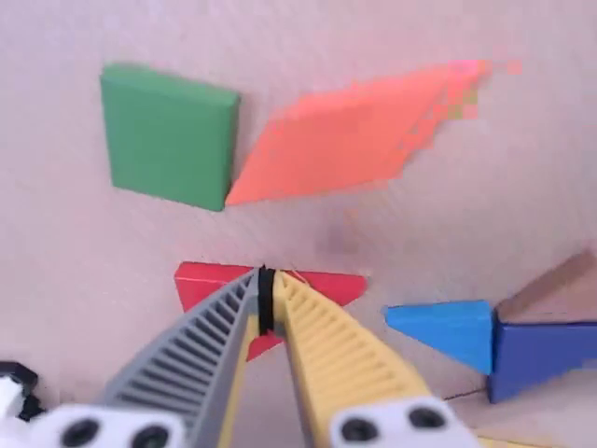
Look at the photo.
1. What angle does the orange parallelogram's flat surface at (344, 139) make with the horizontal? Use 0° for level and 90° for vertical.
1°.
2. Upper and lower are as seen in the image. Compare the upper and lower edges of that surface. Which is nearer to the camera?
Upper.
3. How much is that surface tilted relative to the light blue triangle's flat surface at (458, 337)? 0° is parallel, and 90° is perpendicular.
2°.
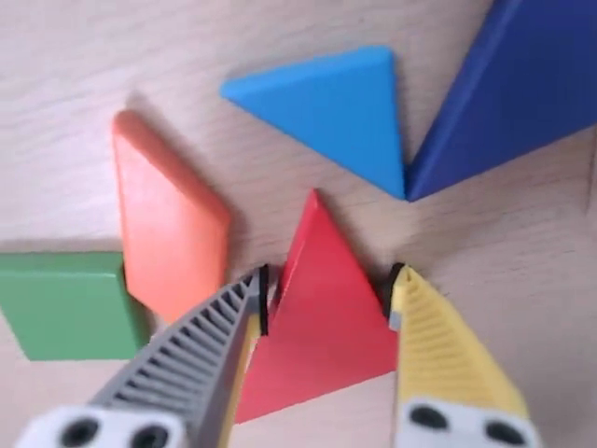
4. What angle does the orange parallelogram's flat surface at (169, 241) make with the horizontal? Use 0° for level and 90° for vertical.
2°.
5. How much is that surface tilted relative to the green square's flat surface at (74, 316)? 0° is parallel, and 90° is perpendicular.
2°.
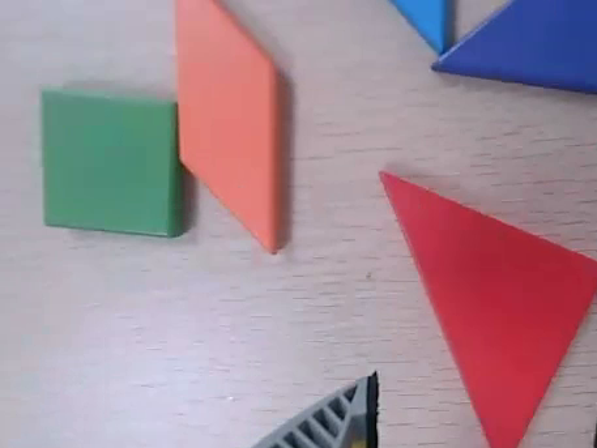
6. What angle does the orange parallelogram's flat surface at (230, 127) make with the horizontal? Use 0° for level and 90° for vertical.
4°.
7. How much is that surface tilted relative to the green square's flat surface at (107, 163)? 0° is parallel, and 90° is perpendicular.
4°.
